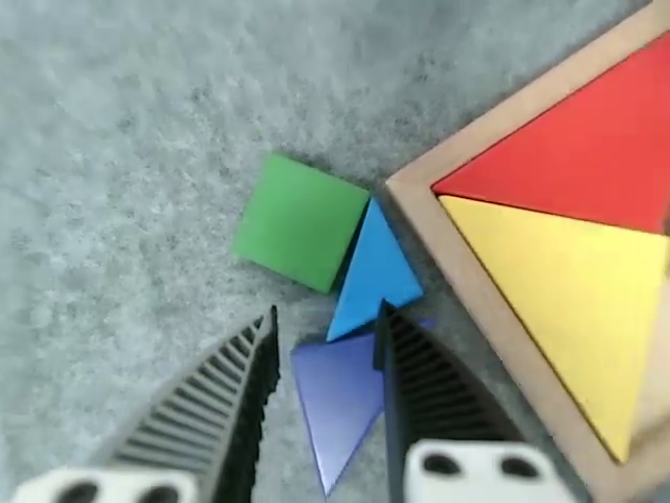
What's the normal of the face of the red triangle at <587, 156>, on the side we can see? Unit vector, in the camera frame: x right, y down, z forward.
(-0.12, -0.02, -0.99)
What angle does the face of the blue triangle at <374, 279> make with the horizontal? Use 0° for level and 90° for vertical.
1 degree
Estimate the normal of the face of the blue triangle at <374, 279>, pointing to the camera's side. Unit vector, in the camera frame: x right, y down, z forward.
(-0.10, -0.02, -0.99)
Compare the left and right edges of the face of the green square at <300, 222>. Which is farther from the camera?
left
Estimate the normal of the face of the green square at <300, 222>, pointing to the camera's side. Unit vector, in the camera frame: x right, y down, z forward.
(-0.10, 0.00, -1.00)
